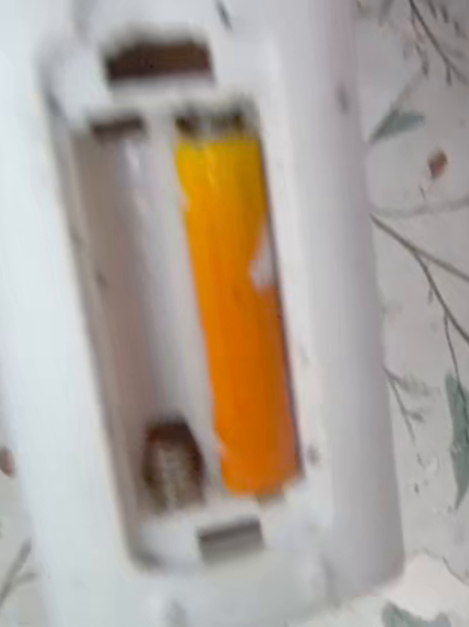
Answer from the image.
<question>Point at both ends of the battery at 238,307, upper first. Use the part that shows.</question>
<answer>214,114 and 262,497</answer>
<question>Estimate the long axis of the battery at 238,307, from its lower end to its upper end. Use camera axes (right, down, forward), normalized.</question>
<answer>x=-0.13, y=-0.97, z=-0.22</answer>
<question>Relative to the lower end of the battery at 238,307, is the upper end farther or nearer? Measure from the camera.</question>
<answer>nearer</answer>
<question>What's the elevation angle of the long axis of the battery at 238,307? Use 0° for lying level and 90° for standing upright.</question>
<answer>38°</answer>
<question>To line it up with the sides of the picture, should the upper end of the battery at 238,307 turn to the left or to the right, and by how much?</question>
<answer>turn it 7° right</answer>
